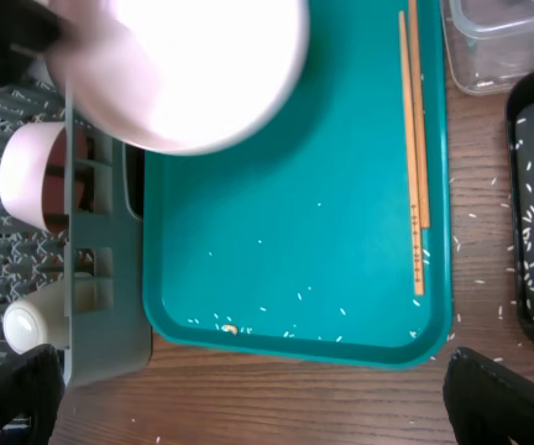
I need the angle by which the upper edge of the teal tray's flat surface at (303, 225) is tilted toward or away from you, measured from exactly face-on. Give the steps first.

Normal (right, down, forward): x=-0.42, y=-0.06, z=-0.91
Result: Away by 3°

